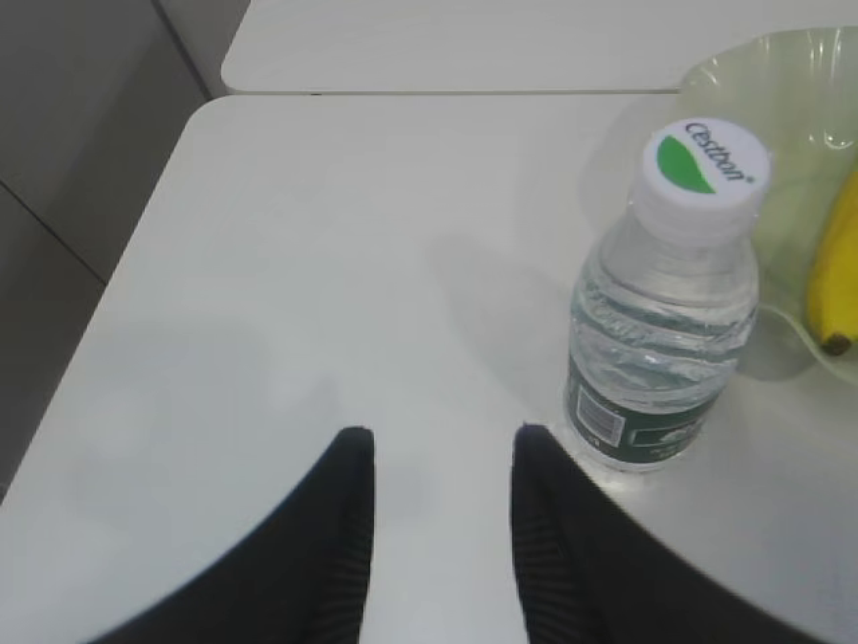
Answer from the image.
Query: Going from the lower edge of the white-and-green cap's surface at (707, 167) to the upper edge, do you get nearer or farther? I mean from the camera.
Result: farther
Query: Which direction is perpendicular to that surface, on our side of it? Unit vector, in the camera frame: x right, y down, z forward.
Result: (-0.16, -0.50, -0.85)
